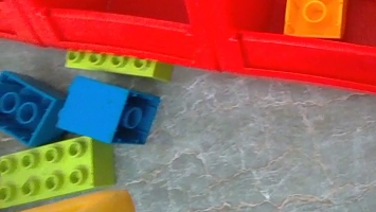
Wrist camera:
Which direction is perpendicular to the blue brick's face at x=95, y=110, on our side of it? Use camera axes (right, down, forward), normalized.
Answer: [-0.50, -0.12, -0.86]
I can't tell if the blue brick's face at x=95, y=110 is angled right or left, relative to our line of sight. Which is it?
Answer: Left
